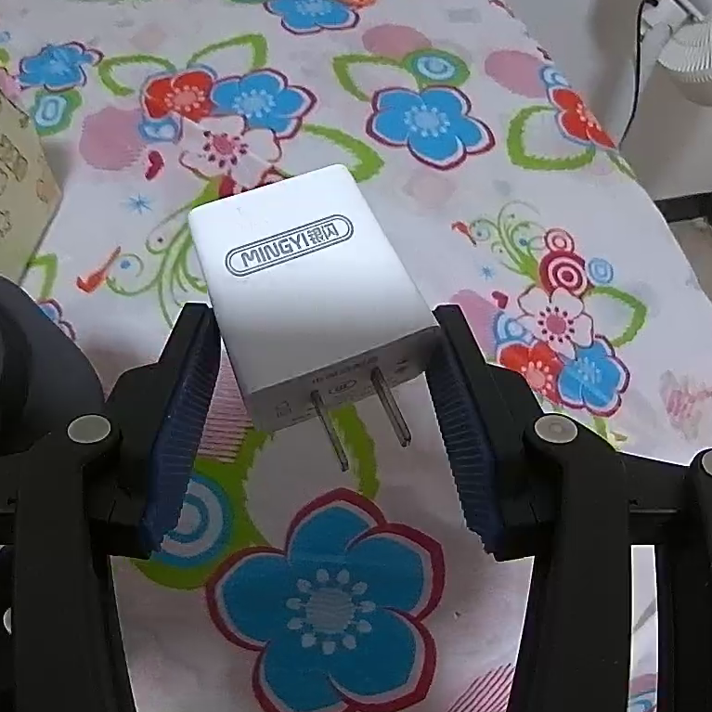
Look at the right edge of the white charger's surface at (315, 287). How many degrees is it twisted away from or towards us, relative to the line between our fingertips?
2° towards
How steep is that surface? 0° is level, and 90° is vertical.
7°
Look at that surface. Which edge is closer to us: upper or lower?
Lower
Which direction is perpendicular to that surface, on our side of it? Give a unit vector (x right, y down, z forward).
(0.03, -0.37, -0.93)
